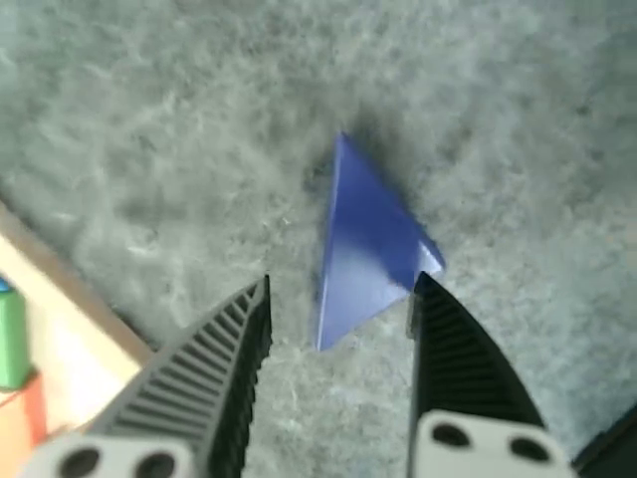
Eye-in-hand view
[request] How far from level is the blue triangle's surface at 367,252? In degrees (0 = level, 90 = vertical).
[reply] 2 degrees
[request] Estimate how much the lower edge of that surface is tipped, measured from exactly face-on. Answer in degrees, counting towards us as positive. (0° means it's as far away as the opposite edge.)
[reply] -25
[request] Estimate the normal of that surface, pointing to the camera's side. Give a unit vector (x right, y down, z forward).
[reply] (-0.02, 0.39, -0.92)
